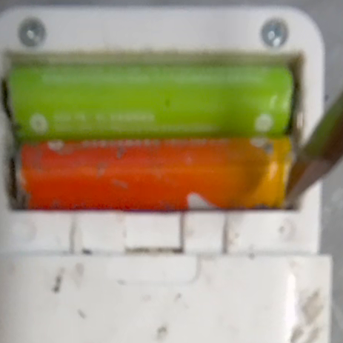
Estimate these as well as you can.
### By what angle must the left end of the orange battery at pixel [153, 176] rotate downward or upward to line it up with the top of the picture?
Turn it up by 1 degree.

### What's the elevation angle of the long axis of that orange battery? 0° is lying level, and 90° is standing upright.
5 degrees.

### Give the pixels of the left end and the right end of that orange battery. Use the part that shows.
[16, 178] and [291, 173]

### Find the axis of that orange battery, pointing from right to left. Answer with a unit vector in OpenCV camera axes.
[-1.00, 0.01, -0.02]

